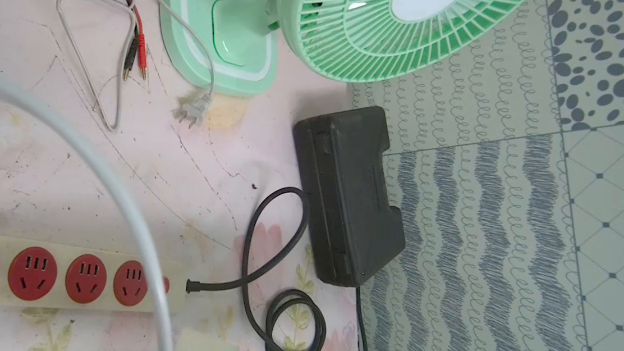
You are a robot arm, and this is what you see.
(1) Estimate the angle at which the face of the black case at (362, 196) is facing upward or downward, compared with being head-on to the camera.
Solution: 6 deg up
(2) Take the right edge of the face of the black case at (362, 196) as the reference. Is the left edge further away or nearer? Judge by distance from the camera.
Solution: Nearer
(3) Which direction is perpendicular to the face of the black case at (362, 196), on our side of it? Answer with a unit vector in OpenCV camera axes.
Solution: [0.85, -0.08, -0.53]
